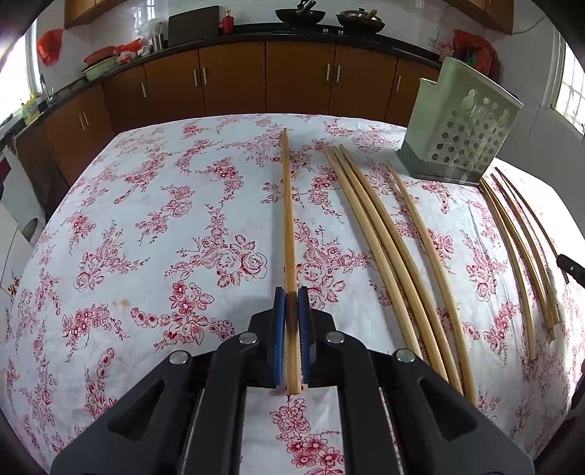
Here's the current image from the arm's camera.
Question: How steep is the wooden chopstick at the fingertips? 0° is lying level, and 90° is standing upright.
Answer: 1 deg.

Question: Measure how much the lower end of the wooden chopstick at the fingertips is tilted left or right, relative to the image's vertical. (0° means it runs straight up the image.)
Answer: 2 deg right.

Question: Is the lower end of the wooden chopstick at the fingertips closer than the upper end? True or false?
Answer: True.

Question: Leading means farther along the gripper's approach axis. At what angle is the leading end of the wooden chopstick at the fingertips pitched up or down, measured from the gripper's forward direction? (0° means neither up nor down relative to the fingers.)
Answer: 36 deg up.

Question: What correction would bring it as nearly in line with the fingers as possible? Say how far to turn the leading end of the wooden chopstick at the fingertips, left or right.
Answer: Turn it 2 deg right.

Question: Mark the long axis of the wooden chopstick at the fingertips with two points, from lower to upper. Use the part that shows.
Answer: <295, 394> and <285, 128>

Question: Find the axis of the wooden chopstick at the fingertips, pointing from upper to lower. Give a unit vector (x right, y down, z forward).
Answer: [0.04, 0.78, -0.62]

